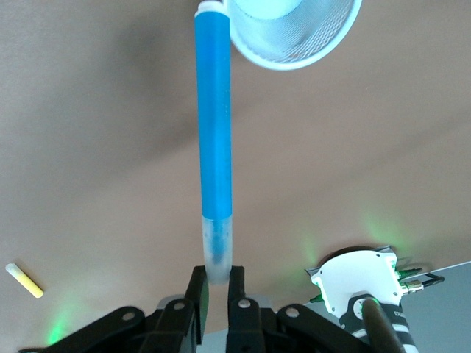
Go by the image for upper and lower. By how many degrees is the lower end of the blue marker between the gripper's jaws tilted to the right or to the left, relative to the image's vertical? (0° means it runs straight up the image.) right by 2°
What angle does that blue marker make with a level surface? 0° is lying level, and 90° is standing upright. 30°
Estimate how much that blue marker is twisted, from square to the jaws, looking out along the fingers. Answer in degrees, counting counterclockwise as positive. 0
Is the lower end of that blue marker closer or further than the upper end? further
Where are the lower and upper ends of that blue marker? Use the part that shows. (219, 283) and (211, 0)
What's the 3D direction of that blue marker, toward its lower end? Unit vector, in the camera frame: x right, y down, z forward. (0.01, 0.97, 0.25)
